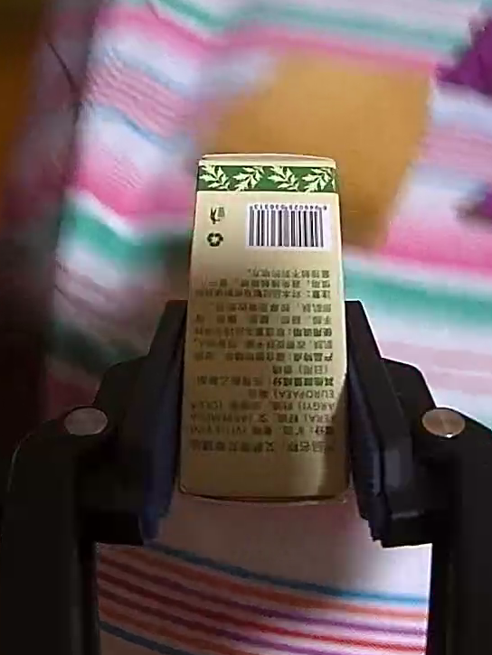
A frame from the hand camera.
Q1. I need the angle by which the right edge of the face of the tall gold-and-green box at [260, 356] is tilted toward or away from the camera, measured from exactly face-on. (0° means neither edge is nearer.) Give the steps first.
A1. Normal (right, down, forward): x=-0.03, y=-0.33, z=-0.94
Result: 0°.

